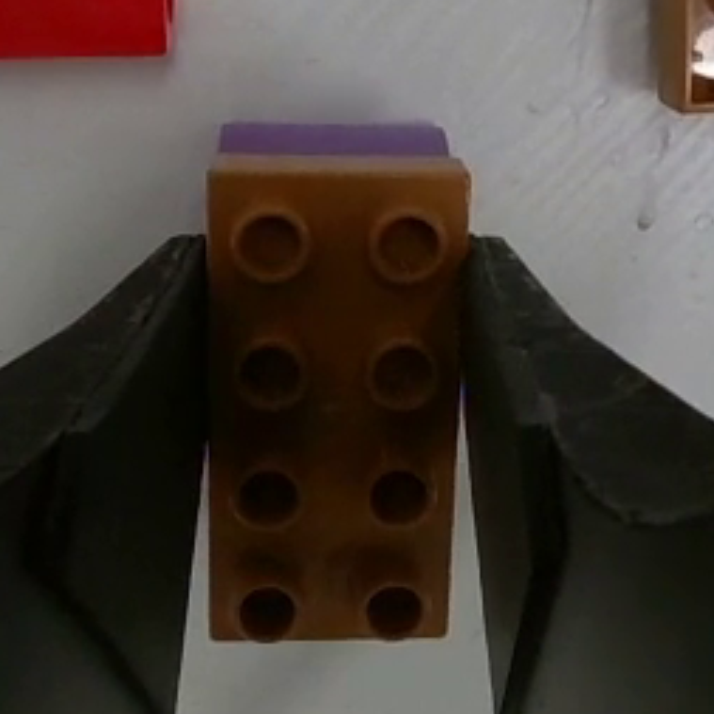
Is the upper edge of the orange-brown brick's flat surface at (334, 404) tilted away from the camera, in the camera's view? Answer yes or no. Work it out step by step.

Normal (right, down, forward): x=0.05, y=0.30, z=-0.95
Result: No

